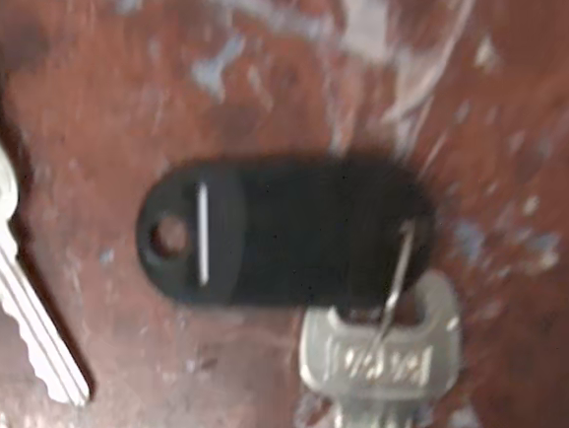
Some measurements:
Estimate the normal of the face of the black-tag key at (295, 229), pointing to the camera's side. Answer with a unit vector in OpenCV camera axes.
x=-0.20, y=-0.02, z=-0.98

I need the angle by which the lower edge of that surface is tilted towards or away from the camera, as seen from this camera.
0 degrees.

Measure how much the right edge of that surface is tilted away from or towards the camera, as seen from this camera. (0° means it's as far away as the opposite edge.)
11 degrees towards the camera.

